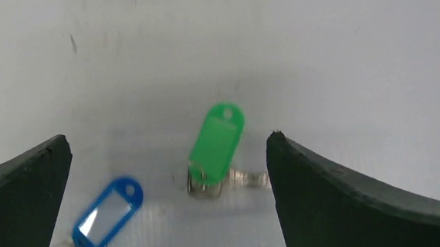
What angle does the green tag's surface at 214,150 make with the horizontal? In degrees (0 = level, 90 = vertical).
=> 4°
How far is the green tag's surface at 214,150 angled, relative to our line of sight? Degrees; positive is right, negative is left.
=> -2
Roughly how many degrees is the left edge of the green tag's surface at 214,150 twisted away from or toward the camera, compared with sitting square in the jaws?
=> 9° away
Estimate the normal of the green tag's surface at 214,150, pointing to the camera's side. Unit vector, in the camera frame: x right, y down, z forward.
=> x=-0.02, y=-0.10, z=-0.99
